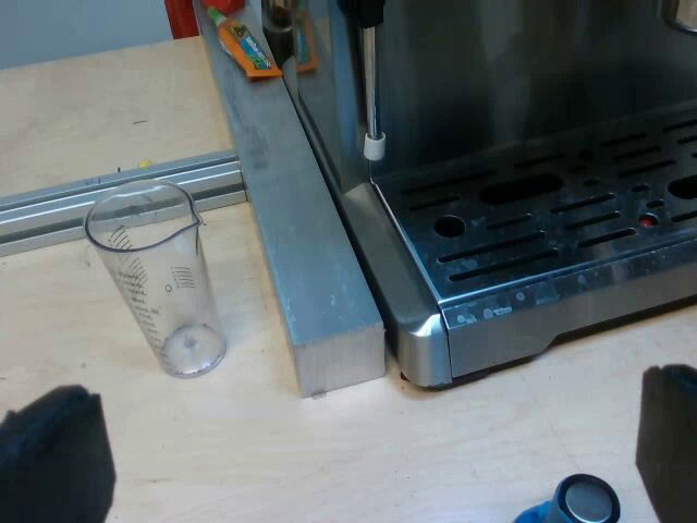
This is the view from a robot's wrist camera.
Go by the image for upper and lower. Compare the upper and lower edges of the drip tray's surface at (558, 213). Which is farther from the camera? The upper edge.
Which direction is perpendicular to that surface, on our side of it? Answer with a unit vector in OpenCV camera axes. x=-0.04, y=-0.70, z=-0.71
